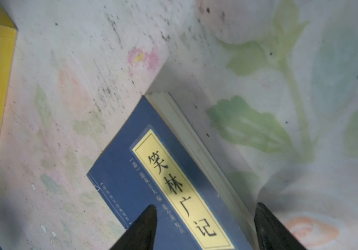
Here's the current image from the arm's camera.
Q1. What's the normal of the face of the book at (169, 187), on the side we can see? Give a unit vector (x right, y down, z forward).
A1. (-0.51, 0.24, -0.83)

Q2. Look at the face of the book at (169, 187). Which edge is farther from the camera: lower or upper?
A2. Lower.

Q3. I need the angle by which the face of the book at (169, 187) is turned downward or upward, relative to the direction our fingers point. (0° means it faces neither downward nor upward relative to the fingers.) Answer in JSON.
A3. {"direction": "up", "degrees": 10}

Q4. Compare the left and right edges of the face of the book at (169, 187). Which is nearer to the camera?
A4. Right.

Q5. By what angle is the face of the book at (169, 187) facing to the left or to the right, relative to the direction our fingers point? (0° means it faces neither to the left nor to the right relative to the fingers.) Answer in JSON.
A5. {"direction": "left", "degrees": 22}

